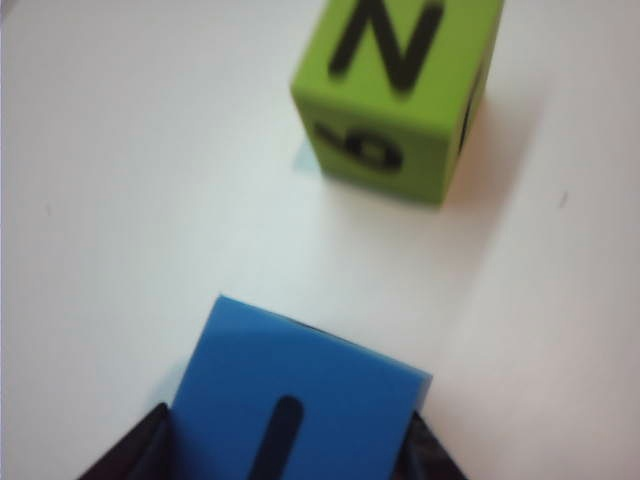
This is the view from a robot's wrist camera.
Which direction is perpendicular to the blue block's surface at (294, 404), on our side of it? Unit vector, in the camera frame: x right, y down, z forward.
(-0.19, -0.25, -0.95)
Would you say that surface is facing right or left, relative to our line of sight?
Left.
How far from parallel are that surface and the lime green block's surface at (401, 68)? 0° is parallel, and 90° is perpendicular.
1°.
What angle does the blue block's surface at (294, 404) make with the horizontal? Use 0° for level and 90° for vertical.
2°.
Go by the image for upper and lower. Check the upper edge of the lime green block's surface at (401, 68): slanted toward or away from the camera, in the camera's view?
Away from the camera.
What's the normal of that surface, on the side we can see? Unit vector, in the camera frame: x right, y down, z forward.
(-0.20, -0.26, -0.94)
